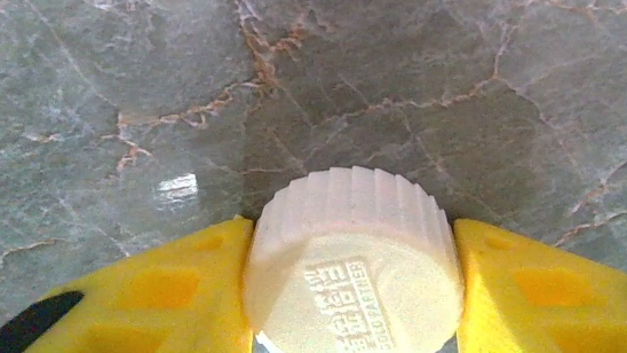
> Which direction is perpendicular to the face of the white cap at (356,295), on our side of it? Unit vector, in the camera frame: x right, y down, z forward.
[-0.10, 0.59, -0.80]
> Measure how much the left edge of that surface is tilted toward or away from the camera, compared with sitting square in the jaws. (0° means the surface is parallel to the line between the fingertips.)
1° away from the camera
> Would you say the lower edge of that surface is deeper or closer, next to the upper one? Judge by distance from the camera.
deeper
